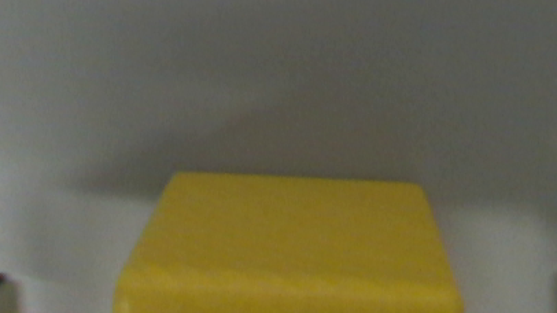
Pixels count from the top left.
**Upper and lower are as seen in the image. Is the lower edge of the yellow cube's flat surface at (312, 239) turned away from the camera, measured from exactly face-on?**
No

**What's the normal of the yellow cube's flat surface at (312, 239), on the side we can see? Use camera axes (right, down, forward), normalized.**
[0.04, -0.95, -0.31]

